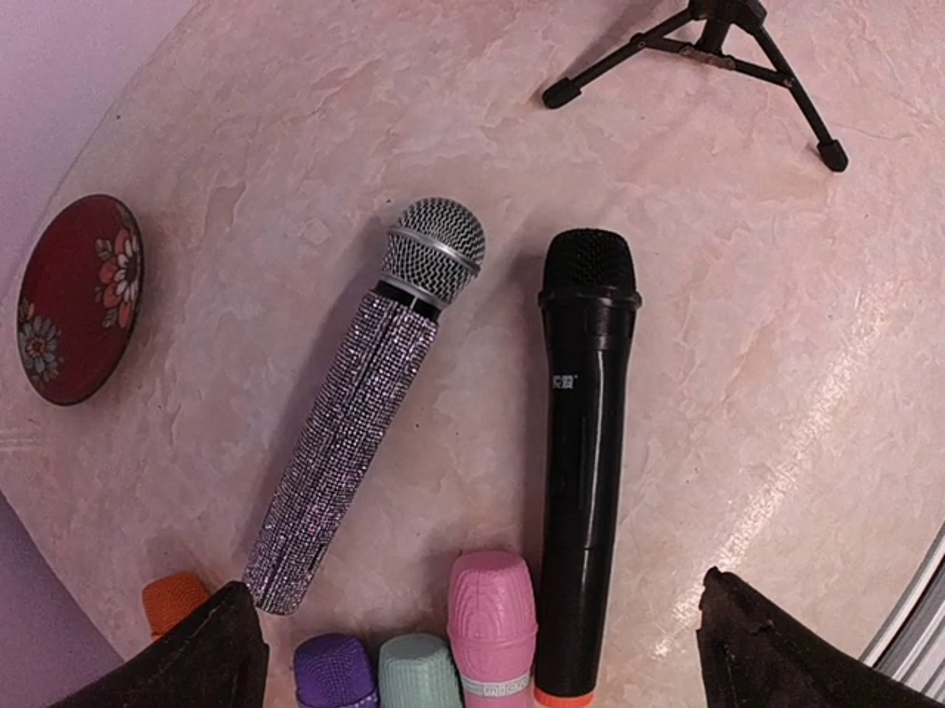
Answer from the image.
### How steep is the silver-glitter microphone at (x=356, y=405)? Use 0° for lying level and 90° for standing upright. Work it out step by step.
Ends: lower (x=262, y=609); upper (x=459, y=205)
Axis, upper to lower (right, down, forward): [-0.46, 0.89, 0.02]
Up: [-0.14, -0.11, -0.98]
Result: 3 degrees

